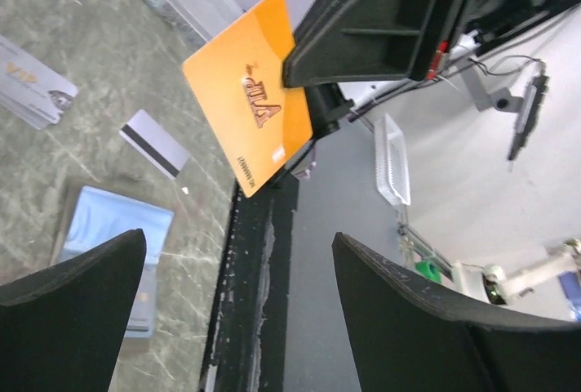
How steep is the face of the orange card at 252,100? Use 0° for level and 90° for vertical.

49°

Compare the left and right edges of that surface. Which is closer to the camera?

Left

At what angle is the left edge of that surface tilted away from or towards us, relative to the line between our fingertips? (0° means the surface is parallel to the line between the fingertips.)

39° towards

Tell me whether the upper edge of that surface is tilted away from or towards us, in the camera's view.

Towards

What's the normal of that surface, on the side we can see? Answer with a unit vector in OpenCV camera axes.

x=0.69, y=0.50, z=-0.53

